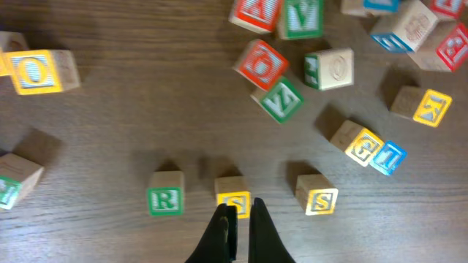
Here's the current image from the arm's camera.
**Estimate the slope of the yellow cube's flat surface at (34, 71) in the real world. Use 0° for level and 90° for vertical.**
0°.

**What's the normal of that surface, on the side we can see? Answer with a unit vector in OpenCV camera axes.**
(0.13, 0.31, -0.94)

